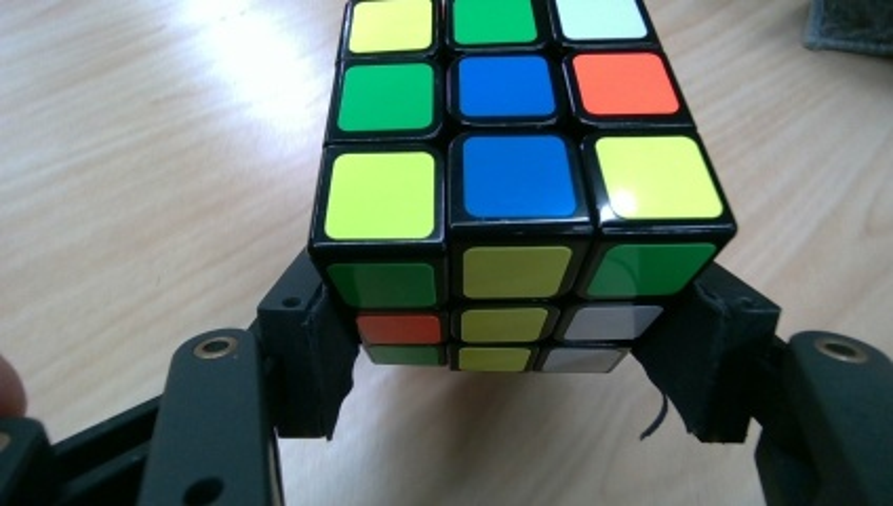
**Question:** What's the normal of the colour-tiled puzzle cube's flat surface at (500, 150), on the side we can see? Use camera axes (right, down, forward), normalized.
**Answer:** (-0.05, -0.44, -0.89)

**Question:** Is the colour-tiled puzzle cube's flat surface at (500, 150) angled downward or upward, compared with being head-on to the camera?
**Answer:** Upward.

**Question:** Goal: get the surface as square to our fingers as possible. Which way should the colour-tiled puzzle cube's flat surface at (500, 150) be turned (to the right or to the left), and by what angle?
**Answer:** Turn it to the right by 4°.

